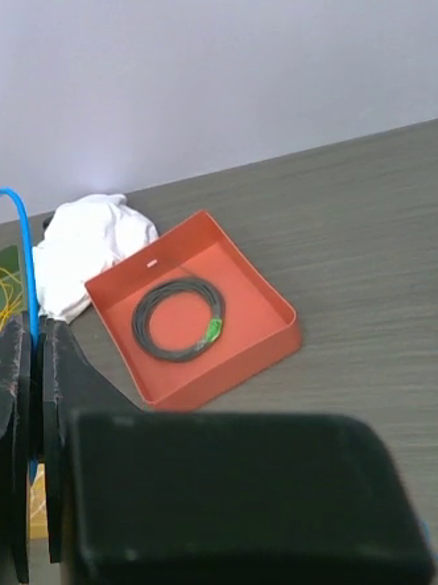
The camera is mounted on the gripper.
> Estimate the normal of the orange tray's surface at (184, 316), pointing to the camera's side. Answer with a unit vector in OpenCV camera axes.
[-0.23, -0.53, -0.81]
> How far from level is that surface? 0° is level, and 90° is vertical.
1°
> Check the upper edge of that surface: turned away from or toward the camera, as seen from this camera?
away
